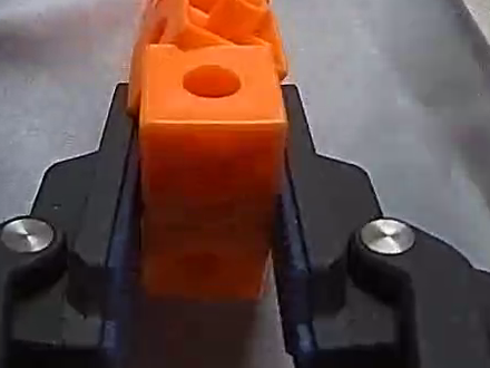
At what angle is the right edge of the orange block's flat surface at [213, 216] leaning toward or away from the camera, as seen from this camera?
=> away by 1°
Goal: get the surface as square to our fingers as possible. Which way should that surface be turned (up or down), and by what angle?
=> turn it up by 4°
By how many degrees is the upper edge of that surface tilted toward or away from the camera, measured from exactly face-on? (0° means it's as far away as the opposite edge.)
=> toward by 44°
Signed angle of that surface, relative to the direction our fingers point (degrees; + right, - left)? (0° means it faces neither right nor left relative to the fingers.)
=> 0
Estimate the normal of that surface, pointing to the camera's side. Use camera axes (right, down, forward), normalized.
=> (0.06, 0.66, -0.75)
